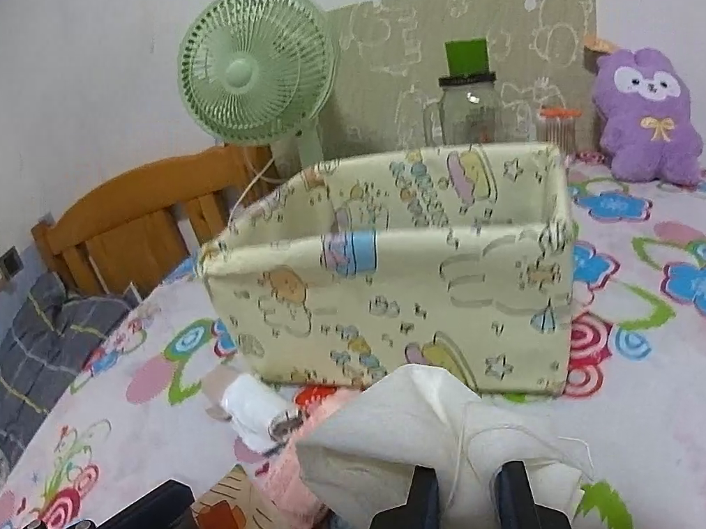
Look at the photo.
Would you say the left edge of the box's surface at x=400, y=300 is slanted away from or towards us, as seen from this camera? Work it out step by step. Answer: Normal (right, down, forward): [-0.33, 0.51, -0.79]
Result: Away from us.
